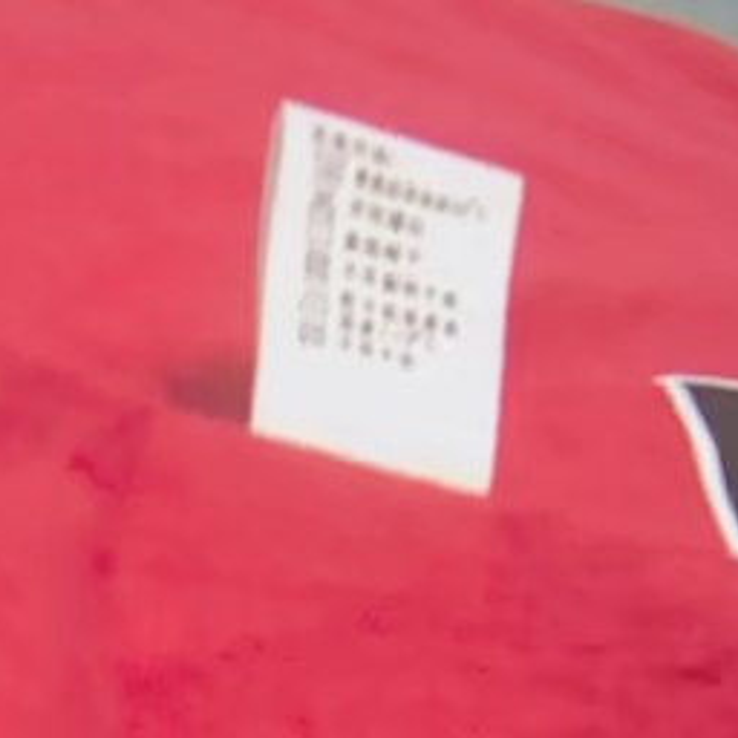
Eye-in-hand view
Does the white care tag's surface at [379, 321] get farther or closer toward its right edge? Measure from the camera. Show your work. Normal (right, down, forward): x=0.49, y=-0.10, z=-0.87
Result: Farther
